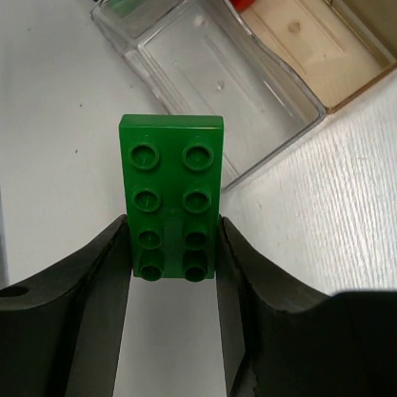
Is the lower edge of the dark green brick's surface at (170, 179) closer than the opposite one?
nope
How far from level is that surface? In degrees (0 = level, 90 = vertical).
36°
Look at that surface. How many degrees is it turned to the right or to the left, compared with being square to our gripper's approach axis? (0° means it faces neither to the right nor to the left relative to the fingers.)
2° left
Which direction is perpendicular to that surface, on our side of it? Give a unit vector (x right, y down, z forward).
x=-0.02, y=0.54, z=-0.84
